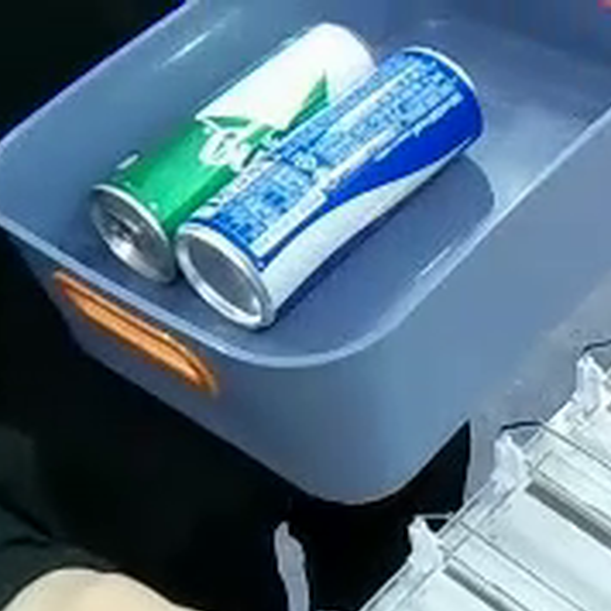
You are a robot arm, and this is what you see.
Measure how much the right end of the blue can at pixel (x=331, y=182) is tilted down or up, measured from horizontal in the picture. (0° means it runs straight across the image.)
up by 39°
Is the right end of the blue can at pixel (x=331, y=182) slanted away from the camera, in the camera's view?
yes
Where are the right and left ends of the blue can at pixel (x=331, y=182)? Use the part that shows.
(x=467, y=76) and (x=200, y=294)
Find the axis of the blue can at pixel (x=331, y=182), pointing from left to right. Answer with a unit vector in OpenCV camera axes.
(0.68, -0.63, 0.39)
